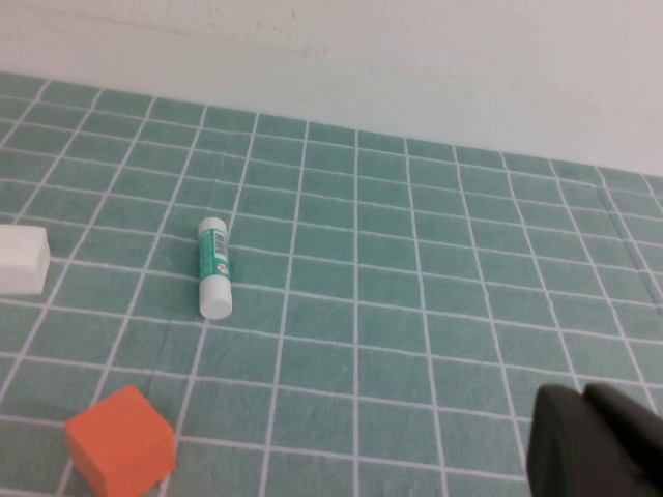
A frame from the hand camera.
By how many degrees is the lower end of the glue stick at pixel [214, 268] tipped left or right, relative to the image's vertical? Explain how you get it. Ends: lower [217, 319]; upper [211, 217]
Result: 3 degrees right
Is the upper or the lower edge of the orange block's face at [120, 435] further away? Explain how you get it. Normal (right, down, forward): [0.19, -0.73, -0.65]
Result: upper
